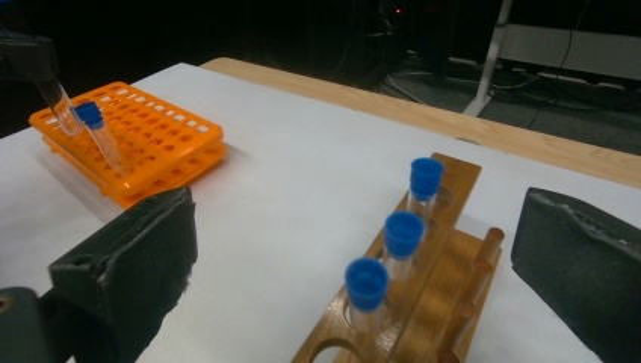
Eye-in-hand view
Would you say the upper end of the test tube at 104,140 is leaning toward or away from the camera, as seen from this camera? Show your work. Ends: upper 84,103; lower 122,175
Axis, lower to upper (right, down, forward): (0.05, -0.71, -0.70)
Result: Toward the camera
